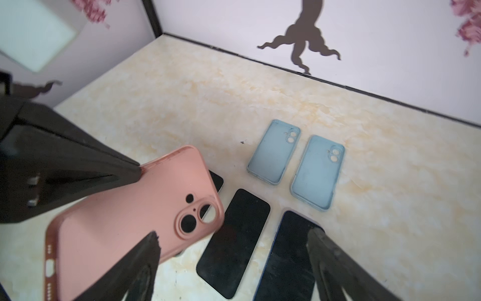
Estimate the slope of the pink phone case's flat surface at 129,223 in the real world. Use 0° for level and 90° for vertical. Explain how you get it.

Normal (right, down, forward): x=-0.07, y=-0.30, z=-0.95
Up: x=-0.01, y=-0.53, z=-0.85
Result: 15°

